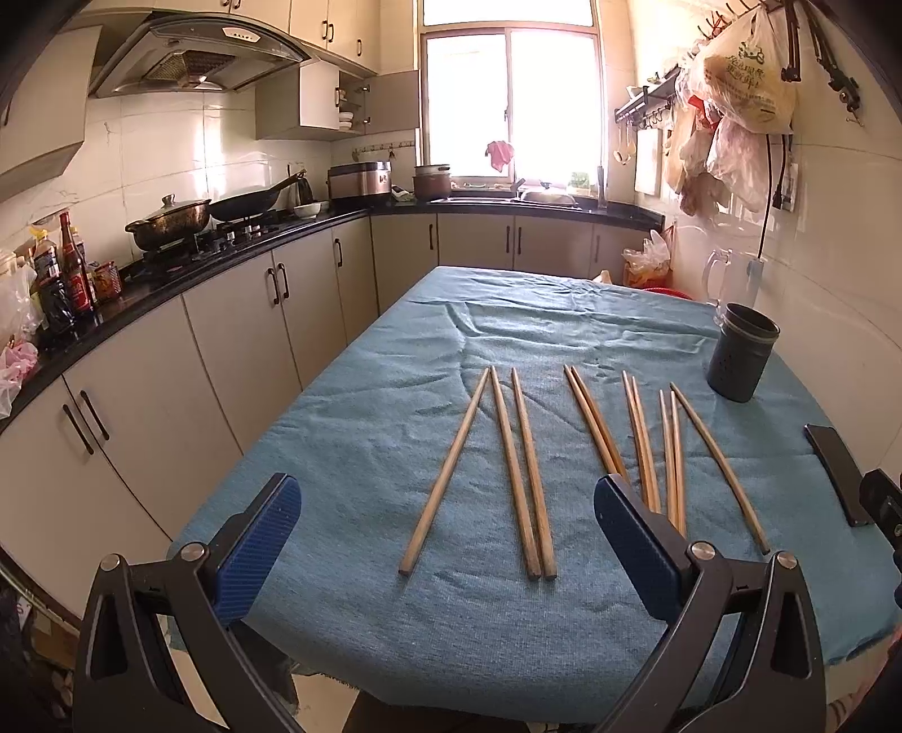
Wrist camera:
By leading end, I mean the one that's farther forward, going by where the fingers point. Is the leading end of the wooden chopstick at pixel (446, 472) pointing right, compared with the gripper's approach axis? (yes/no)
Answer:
yes
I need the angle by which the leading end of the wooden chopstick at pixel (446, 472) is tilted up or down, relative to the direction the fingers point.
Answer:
16 degrees up
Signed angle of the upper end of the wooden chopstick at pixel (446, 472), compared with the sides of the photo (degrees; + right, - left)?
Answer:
23
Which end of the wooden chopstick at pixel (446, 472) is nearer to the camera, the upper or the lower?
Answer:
lower
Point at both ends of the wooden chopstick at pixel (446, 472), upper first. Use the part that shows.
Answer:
(487, 368) and (402, 574)
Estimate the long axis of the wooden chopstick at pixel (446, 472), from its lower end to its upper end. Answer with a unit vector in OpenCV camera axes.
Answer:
x=0.28, y=-0.48, z=0.83
